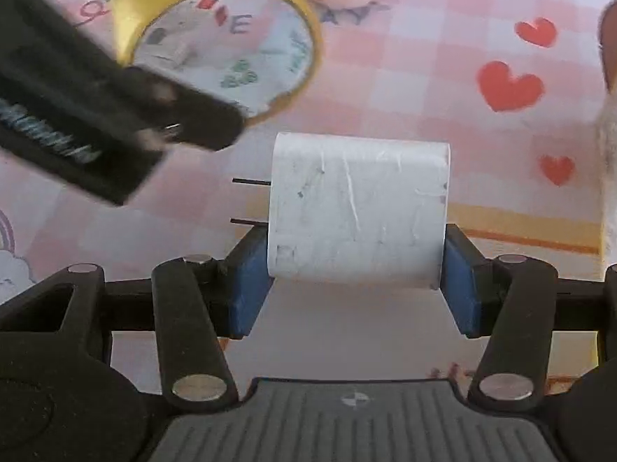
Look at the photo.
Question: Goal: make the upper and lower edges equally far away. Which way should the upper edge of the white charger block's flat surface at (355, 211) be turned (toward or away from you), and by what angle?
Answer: Turn it away from me by 1 deg

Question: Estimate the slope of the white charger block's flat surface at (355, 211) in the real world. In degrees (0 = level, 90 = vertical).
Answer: 30 deg

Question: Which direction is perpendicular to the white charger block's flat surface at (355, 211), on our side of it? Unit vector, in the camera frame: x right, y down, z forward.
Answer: x=-0.06, y=0.05, z=-1.00

